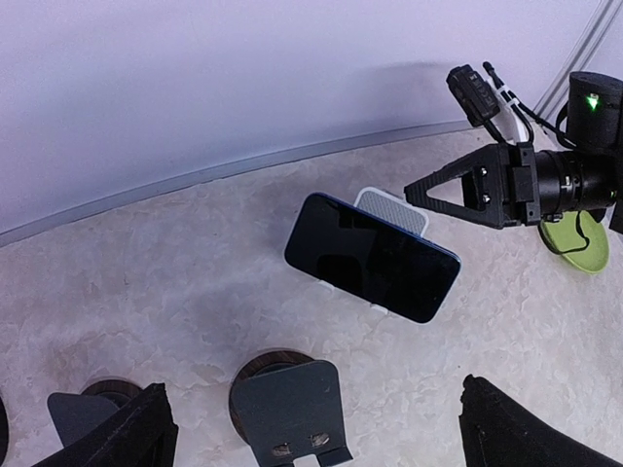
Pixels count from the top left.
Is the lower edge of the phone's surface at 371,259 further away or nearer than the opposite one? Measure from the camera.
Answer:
Further away
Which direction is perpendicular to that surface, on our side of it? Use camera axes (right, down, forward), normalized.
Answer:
[-0.20, 0.21, -0.96]
